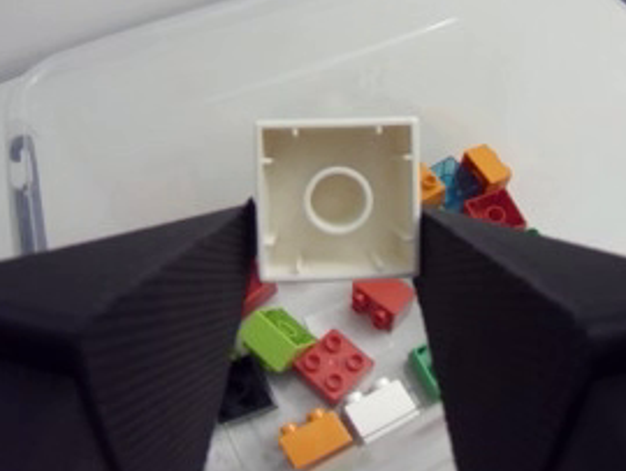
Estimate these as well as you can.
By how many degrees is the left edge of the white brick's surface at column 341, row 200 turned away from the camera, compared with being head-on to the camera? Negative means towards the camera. -9
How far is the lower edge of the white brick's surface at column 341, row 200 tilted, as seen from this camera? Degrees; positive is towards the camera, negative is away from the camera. -3
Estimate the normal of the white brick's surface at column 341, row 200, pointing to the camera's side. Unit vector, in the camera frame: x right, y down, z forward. (0.11, 0.12, -0.99)
